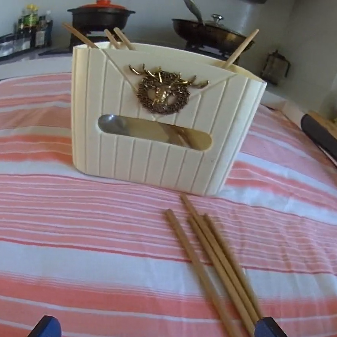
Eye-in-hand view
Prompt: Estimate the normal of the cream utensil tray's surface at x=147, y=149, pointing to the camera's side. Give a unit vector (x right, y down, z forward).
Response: x=-0.07, y=0.54, z=-0.84

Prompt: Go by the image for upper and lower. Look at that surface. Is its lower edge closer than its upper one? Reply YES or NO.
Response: NO

